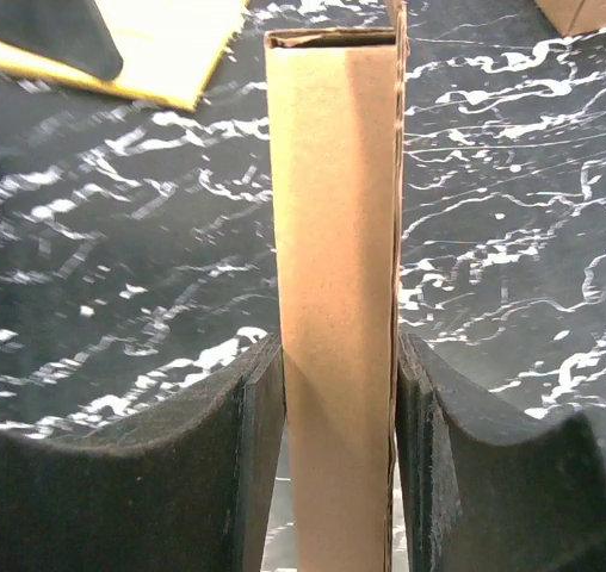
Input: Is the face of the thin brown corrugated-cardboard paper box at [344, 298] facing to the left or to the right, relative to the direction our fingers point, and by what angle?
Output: left by 6 deg
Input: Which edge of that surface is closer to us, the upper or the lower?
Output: upper
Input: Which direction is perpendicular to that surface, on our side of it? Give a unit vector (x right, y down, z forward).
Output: x=-0.19, y=0.34, z=-0.92
